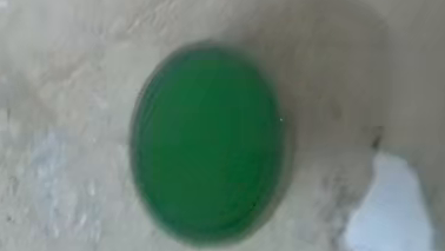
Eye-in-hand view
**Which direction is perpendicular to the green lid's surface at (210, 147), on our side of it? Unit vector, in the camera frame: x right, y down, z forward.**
(-0.14, -0.02, -0.99)

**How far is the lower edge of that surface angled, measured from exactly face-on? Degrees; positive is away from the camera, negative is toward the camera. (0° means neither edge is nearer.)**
0

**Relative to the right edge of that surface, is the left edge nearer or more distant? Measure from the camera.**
more distant

